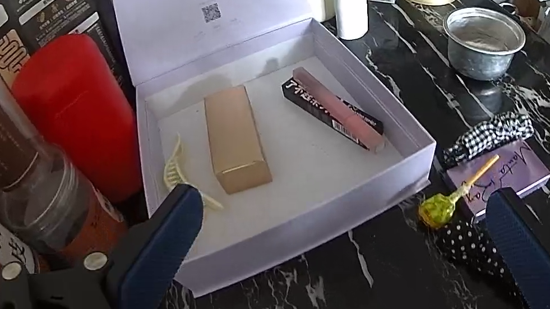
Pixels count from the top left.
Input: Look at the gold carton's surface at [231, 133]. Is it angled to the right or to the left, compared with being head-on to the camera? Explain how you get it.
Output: Normal (right, down, forward): [-0.17, -0.59, -0.79]
Result: Left
